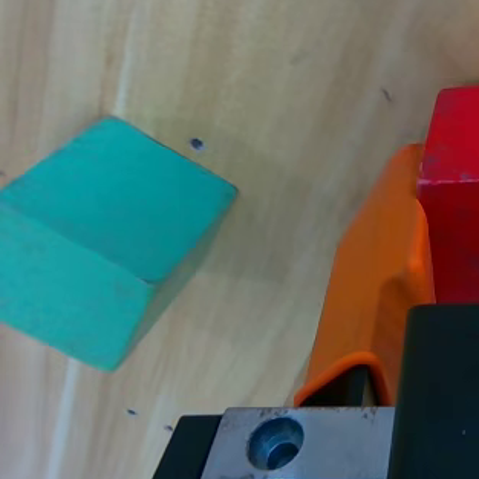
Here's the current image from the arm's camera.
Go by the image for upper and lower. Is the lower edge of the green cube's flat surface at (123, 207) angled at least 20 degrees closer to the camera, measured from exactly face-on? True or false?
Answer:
True.
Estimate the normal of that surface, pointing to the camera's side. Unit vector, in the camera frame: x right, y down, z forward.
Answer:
x=0.30, y=-0.58, z=-0.76
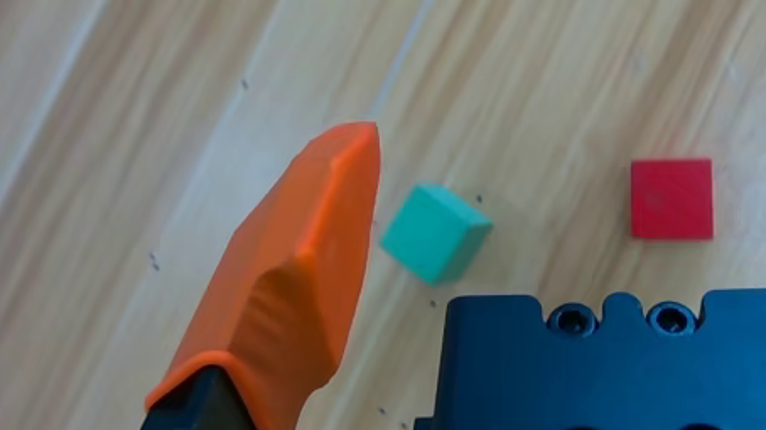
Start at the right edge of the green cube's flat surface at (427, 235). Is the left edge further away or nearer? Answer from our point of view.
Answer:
Further away.
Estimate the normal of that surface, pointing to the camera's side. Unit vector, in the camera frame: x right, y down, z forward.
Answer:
x=-0.45, y=-0.02, z=-0.89
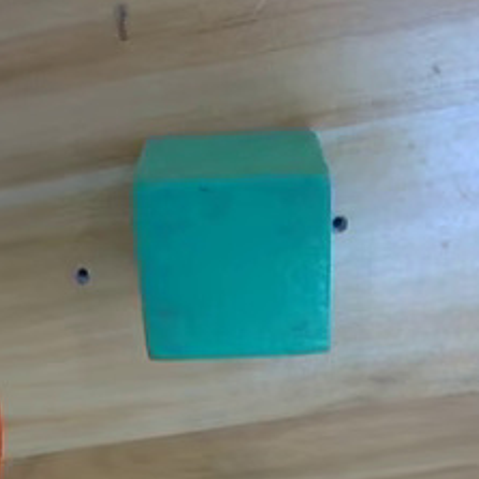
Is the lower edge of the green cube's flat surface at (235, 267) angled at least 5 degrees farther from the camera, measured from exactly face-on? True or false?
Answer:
True.
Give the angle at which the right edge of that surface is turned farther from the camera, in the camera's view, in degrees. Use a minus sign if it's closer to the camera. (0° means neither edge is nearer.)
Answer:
1
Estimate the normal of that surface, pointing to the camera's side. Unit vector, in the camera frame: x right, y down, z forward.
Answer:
x=0.02, y=0.31, z=-0.95
